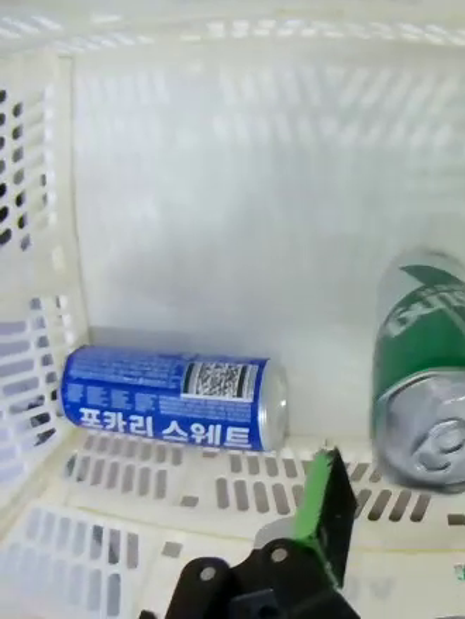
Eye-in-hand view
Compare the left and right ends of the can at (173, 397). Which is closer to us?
The right end.

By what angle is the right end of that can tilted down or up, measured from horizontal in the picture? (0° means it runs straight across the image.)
Down by 7 deg.

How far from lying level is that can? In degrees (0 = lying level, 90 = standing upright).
0 deg.

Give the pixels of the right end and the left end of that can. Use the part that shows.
(287, 408) and (61, 381)

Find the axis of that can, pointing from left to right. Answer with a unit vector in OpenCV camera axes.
(0.95, 0.06, -0.30)

